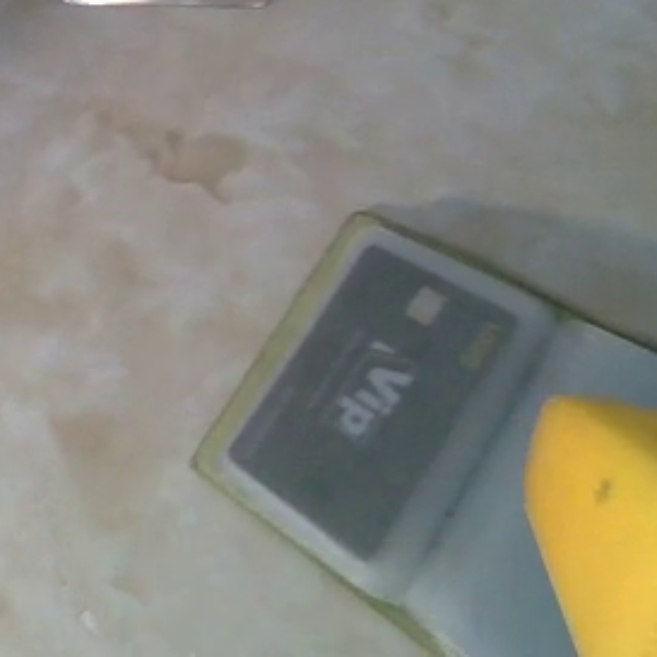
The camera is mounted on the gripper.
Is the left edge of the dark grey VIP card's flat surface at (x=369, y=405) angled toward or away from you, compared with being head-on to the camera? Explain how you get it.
Normal (right, down, forward): [-0.25, -0.35, -0.90]
Result: Away from me.
